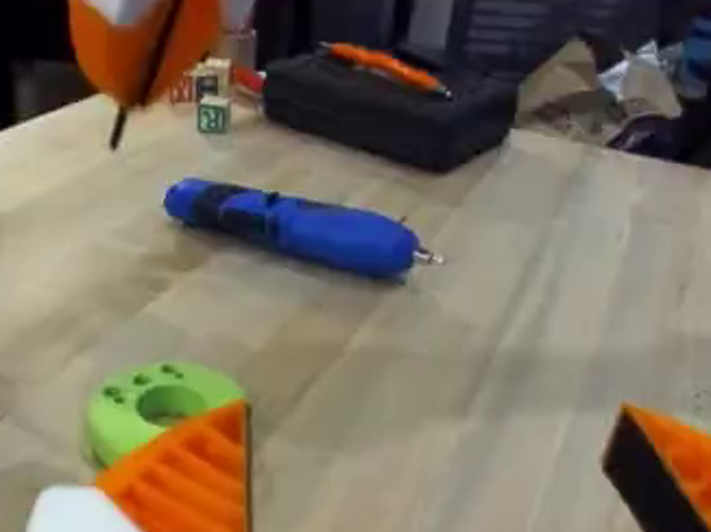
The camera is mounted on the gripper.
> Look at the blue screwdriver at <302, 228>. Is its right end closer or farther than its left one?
Closer.
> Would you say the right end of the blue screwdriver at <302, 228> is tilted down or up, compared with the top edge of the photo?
Down.
